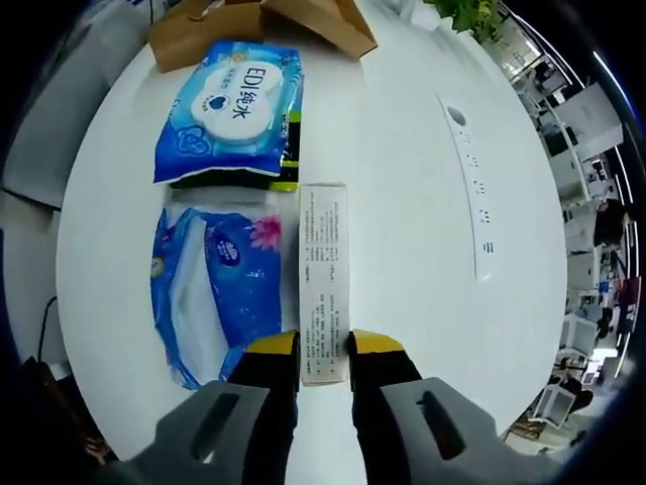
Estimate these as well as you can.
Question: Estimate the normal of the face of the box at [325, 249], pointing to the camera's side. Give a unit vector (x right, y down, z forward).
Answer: (0.10, -0.10, -0.99)

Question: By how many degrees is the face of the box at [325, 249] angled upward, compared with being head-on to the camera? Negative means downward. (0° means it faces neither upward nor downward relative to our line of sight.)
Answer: 4

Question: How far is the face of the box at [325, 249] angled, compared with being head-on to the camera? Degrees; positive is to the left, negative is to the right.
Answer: -7

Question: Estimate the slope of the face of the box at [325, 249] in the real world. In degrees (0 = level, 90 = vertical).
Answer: 5°.

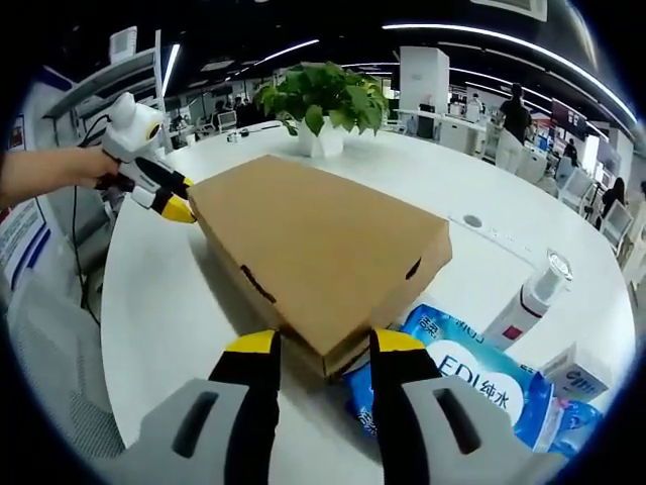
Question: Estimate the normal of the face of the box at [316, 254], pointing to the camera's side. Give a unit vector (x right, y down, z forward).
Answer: (-0.08, -0.75, -0.66)

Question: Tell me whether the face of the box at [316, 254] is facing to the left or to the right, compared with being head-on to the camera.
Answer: Left.

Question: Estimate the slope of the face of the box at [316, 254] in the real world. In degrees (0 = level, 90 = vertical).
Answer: 3°.

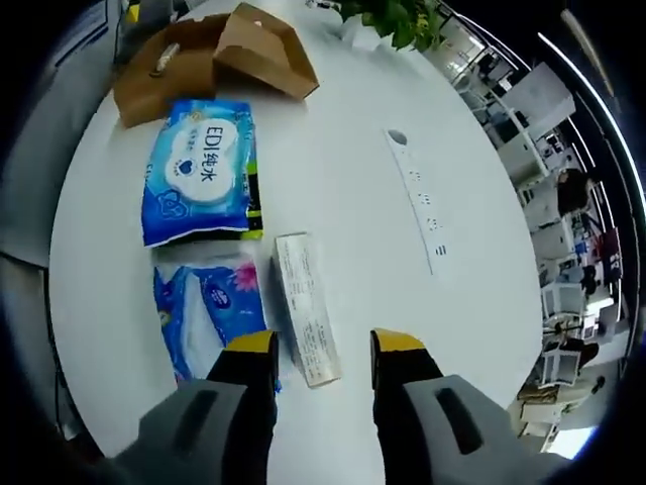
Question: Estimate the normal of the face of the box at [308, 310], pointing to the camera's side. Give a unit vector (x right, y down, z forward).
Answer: (0.38, -0.29, -0.88)

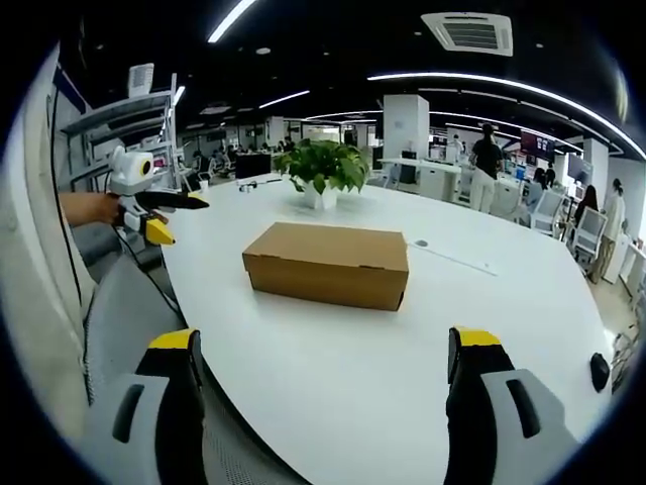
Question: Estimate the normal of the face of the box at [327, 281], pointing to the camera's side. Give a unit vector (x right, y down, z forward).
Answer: (-0.24, 0.48, -0.85)

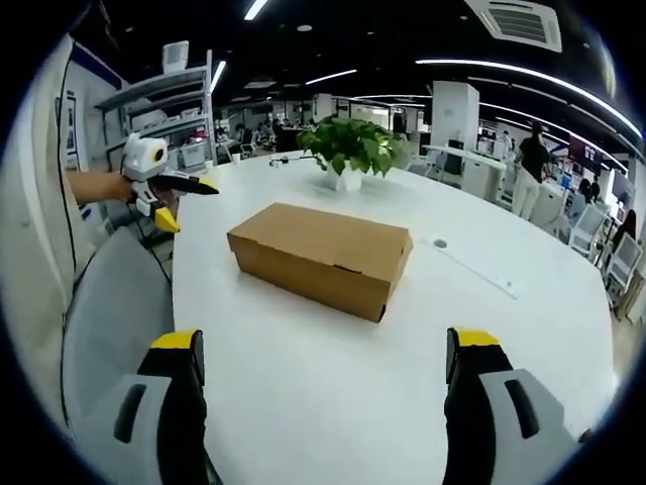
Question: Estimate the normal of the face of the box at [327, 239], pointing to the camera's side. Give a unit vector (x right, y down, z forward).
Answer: (-0.03, -0.84, -0.54)

